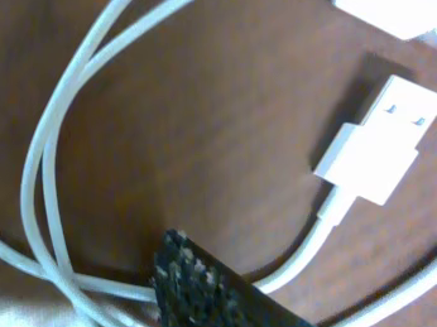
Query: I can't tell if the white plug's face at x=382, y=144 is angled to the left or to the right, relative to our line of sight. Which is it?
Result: right
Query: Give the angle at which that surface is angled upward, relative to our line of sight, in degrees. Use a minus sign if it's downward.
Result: -9
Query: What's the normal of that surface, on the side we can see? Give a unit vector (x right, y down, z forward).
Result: x=0.39, y=0.17, z=-0.91
